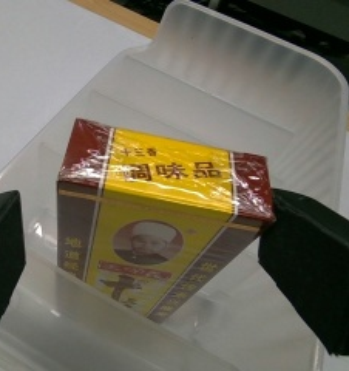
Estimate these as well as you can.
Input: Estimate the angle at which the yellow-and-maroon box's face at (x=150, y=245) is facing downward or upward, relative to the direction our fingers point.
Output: downward by 36°
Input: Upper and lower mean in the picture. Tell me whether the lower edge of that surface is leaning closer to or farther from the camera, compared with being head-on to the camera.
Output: farther from the camera
